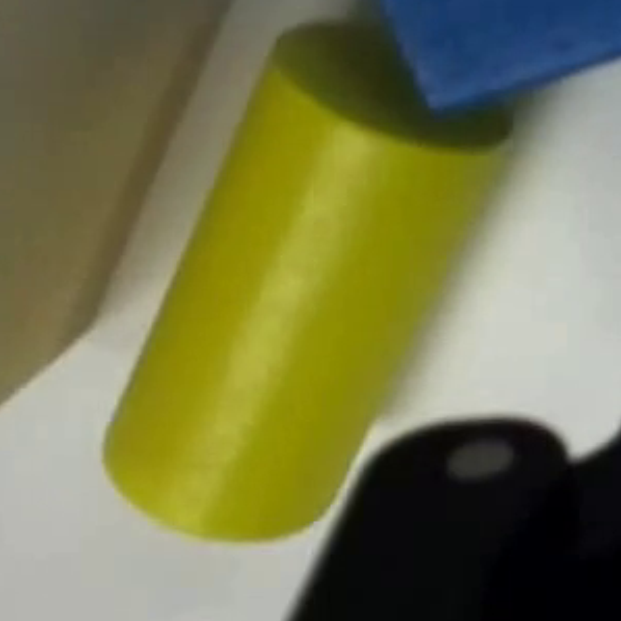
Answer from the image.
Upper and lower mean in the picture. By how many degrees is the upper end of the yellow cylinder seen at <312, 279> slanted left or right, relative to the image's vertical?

right by 23°

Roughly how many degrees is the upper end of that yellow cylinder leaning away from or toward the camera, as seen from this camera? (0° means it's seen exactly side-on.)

toward by 32°

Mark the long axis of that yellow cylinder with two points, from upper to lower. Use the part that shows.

<411, 43> and <204, 537>

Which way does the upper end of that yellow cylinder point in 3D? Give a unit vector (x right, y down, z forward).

(0.28, -0.80, -0.53)

